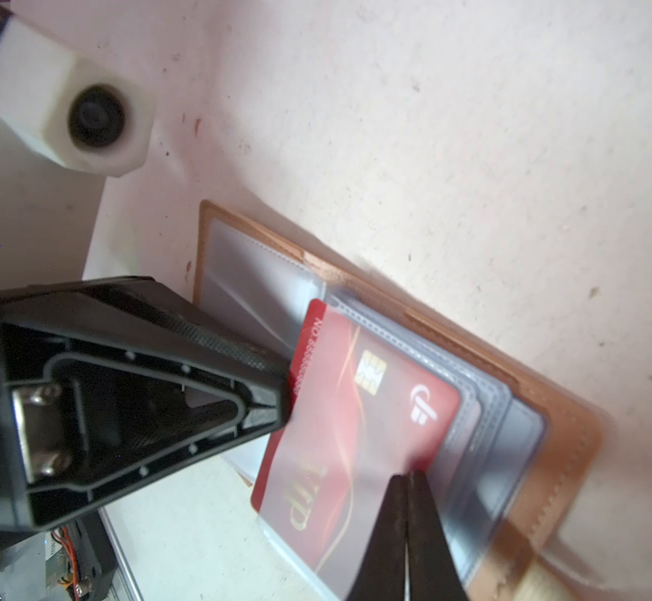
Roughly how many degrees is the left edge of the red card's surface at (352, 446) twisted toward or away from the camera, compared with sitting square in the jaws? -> Away from the camera by 28 degrees.
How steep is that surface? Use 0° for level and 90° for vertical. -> 4 degrees.
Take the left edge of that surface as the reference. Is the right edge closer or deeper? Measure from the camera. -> Closer.
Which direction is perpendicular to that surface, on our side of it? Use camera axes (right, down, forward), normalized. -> x=-0.66, y=0.07, z=-0.75
